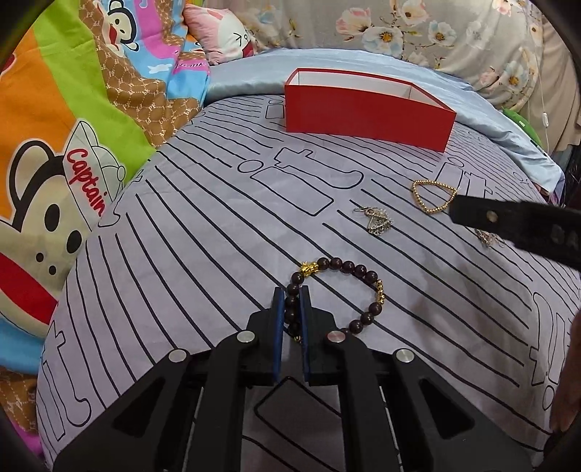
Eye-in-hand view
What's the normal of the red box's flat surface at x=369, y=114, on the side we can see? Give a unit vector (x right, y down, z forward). (-0.11, 0.78, -0.62)
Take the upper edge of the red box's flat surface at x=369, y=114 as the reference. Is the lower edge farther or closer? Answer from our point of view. farther
